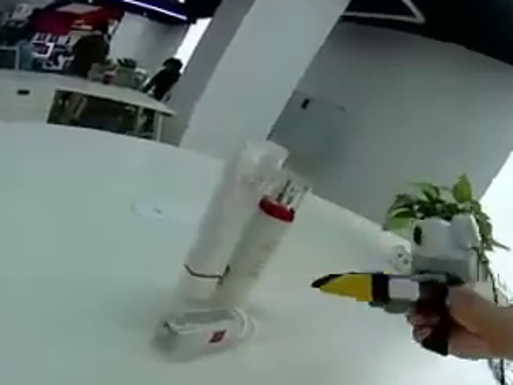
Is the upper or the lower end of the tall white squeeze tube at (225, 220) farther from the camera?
the lower end
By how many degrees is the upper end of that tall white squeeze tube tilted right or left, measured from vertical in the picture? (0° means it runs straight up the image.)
25° right
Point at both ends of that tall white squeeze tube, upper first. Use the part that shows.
(265, 139) and (189, 303)
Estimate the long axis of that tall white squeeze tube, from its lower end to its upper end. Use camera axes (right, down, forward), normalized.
[0.43, -0.88, -0.19]
